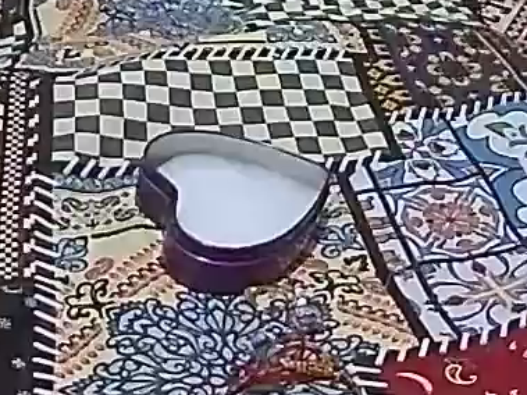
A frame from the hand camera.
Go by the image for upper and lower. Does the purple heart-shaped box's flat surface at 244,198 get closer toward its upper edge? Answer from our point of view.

no

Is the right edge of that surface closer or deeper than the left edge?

deeper

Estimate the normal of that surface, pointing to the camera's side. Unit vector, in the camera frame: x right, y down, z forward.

[0.20, -0.72, -0.66]

